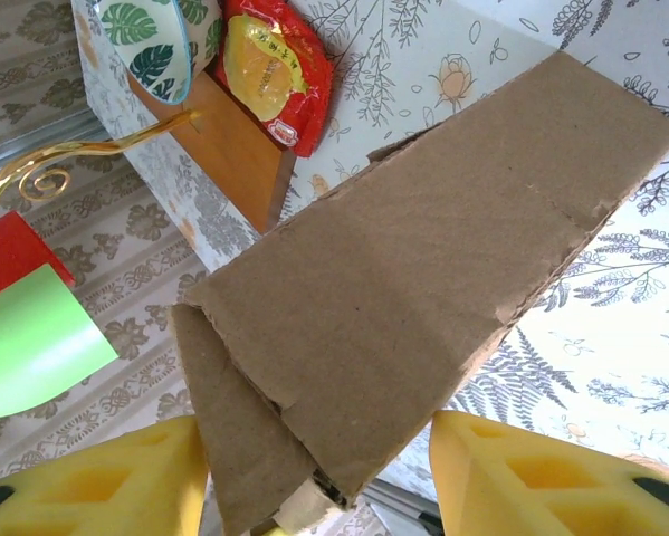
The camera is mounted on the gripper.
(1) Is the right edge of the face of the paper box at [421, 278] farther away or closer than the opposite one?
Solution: Farther away
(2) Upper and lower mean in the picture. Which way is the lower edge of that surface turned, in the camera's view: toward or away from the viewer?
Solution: Toward
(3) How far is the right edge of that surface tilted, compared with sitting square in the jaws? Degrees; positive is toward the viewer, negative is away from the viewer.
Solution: -8
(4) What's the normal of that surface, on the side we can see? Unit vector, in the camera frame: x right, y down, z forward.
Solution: (0.18, -0.45, -0.87)
